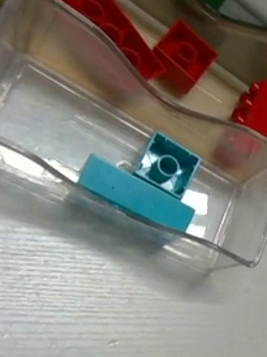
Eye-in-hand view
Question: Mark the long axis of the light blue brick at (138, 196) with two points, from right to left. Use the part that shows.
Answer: (190, 221) and (81, 169)

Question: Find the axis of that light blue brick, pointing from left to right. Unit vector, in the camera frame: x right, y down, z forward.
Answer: x=0.89, y=0.44, z=0.12

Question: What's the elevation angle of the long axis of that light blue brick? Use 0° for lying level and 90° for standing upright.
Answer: 0 deg.

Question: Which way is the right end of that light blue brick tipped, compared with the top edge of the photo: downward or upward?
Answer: Down.

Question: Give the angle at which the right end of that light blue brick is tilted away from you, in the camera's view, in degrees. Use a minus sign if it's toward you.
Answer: 8

